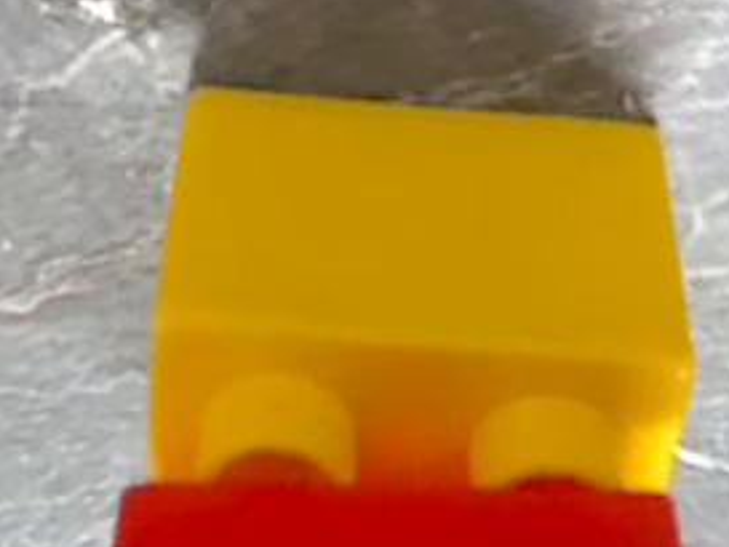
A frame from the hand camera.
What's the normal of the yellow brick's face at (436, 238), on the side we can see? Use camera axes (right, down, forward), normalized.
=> x=0.06, y=-0.65, z=-0.76
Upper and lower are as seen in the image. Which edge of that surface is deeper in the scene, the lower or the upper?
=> The upper edge.
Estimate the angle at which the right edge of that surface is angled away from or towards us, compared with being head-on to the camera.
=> 6° away from us.
